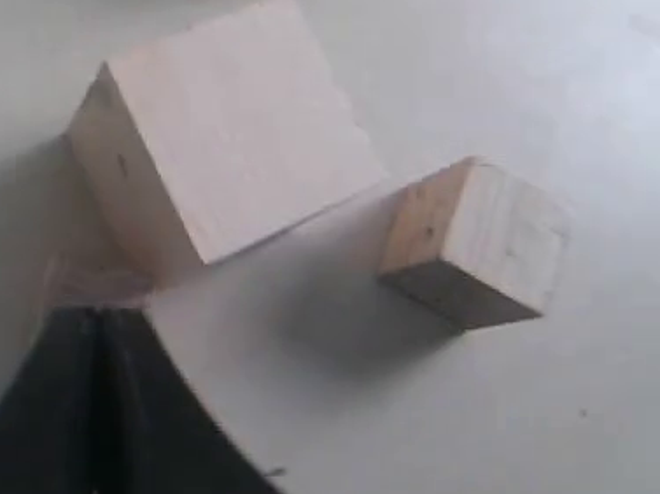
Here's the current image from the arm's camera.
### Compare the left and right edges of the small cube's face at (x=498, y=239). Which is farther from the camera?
Right.

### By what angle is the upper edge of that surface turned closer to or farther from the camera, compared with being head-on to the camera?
15° farther.

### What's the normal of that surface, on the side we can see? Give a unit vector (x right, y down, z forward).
(0.45, -0.19, -0.87)

